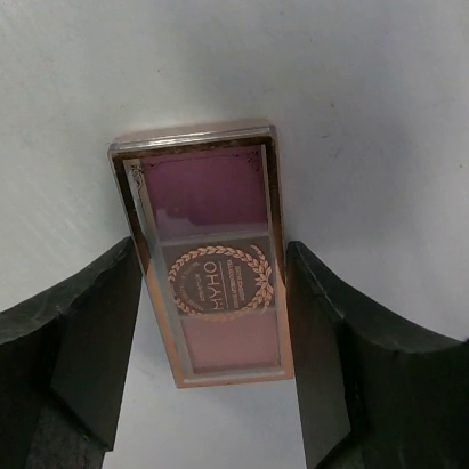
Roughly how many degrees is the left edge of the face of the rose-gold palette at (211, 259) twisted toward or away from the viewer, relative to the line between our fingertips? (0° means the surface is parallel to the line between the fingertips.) 0 degrees.
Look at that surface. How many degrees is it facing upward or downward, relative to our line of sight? 38 degrees downward.
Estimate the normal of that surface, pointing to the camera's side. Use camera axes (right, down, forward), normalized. [0.01, 0.57, -0.82]
